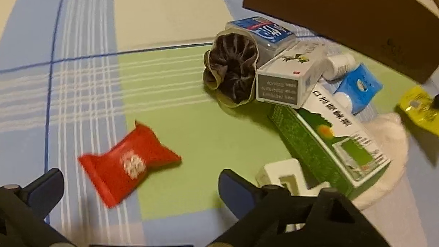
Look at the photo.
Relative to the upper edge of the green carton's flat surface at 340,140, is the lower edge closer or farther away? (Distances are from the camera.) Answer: closer
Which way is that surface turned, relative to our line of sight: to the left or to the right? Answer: to the right
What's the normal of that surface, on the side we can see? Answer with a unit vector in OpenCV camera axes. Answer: x=0.08, y=-0.72, z=-0.69
